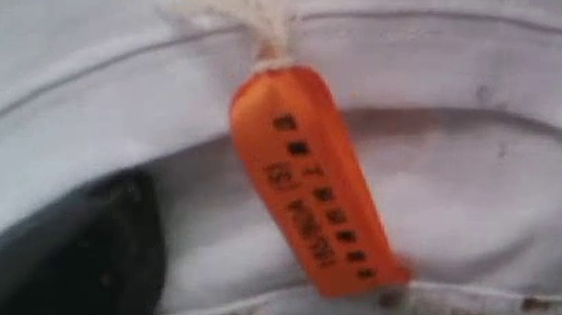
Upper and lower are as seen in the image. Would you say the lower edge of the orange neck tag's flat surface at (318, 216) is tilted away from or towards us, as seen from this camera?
Away.
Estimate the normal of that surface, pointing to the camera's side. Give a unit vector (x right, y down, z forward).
[0.05, 0.62, -0.78]
